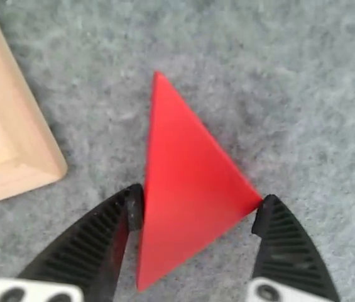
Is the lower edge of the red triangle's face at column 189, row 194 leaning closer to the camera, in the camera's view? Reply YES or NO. NO
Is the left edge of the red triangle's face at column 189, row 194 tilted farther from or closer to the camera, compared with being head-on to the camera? closer to the camera
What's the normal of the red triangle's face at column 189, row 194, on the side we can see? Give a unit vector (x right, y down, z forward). [0.12, 0.39, -0.91]
